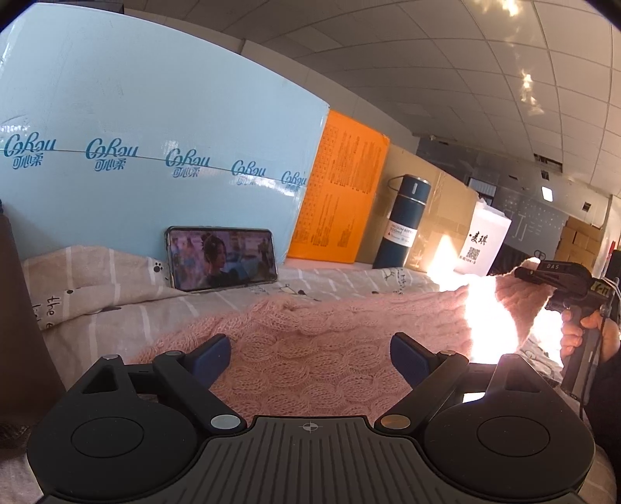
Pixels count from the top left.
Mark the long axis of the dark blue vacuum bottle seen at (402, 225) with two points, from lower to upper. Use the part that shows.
(385, 273) and (418, 177)
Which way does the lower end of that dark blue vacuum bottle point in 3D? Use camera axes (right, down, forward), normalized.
(-0.27, 0.92, 0.27)
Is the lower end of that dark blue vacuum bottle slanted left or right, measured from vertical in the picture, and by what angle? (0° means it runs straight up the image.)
Left by 19 deg
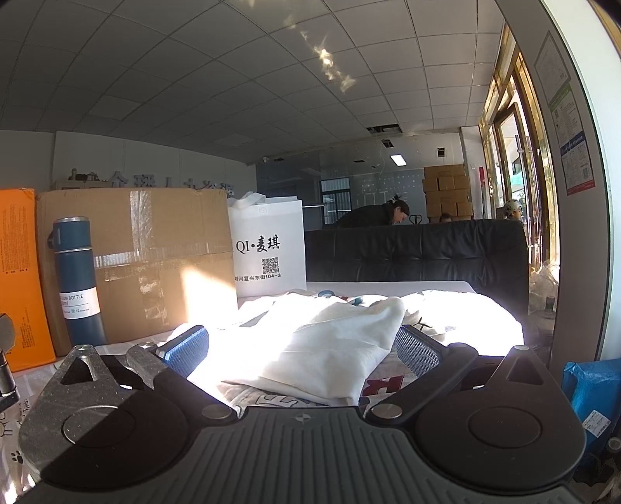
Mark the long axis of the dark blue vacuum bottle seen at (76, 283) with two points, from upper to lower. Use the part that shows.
(68, 217) and (91, 347)
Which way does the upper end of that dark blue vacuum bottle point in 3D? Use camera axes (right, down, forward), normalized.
(-0.09, -0.99, -0.10)
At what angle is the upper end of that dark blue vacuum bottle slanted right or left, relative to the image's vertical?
Left by 10 deg
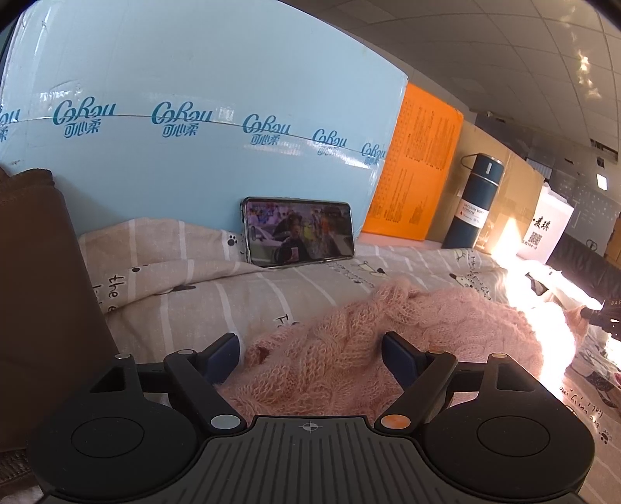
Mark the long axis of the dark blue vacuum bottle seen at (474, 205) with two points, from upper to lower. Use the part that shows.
(491, 157) and (454, 254)
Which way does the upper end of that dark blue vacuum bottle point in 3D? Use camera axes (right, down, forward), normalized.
(0.24, -0.88, -0.41)
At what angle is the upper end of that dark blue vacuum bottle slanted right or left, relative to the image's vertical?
Right by 21 deg
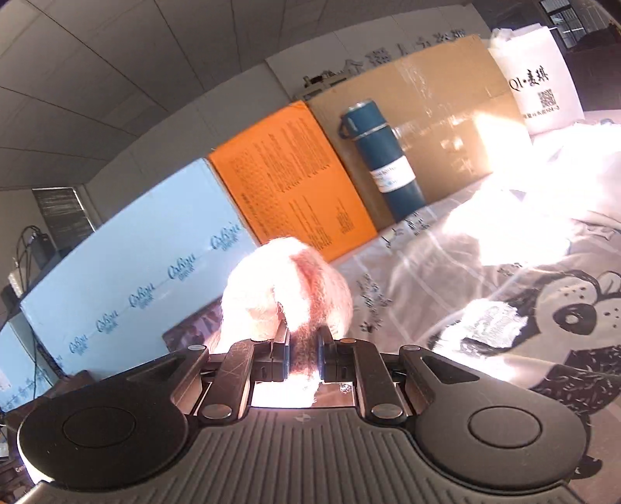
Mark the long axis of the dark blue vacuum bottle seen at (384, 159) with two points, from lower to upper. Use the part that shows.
(414, 214) and (351, 106)
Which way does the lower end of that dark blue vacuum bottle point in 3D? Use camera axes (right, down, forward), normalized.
(0.53, 0.82, 0.23)
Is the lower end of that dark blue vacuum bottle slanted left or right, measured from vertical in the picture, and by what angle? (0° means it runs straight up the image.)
Right by 30 deg
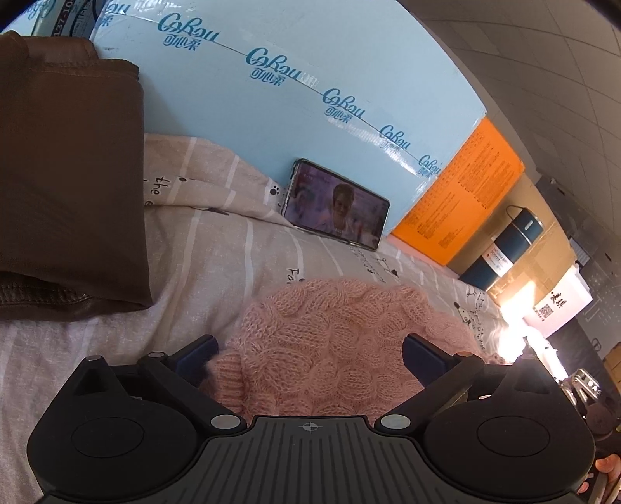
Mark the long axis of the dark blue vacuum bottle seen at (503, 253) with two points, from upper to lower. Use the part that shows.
(535, 216) and (467, 289)
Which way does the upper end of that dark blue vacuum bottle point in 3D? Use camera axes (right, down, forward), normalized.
(0.52, -0.71, -0.48)
